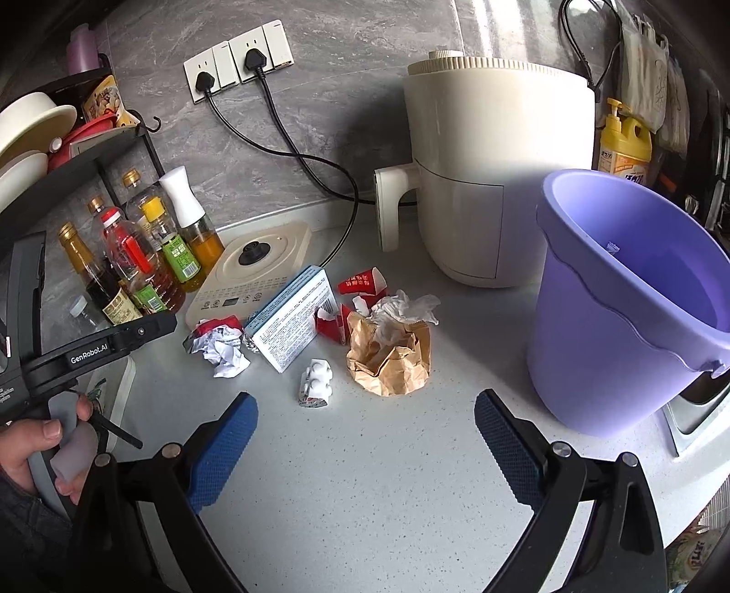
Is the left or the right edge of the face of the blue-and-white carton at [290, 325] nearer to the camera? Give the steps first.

Normal (right, down, forward): (0.80, 0.26, -0.55)
Result: left

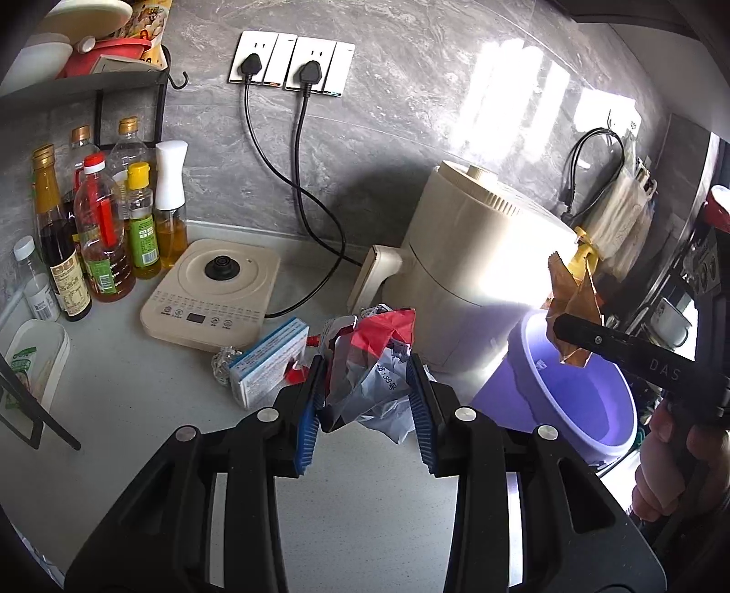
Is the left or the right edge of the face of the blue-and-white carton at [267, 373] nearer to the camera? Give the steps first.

Normal (right, down, forward): (0.84, 0.46, -0.27)
Result: left

